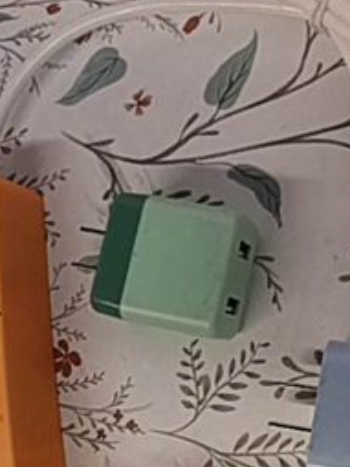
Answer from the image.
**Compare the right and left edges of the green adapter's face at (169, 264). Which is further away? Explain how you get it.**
Normal (right, down, forward): x=-0.37, y=-0.20, z=-0.91
Result: left

